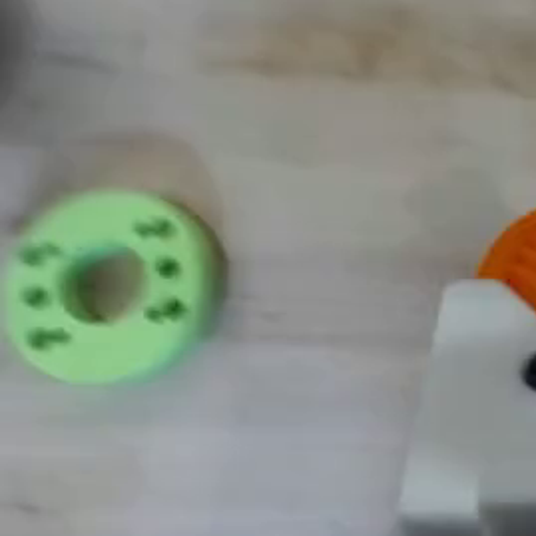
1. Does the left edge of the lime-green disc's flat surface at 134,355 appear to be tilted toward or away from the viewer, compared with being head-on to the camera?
away
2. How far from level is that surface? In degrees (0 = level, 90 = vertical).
1°
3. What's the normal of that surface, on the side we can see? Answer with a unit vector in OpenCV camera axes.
[-0.34, -0.14, -0.93]
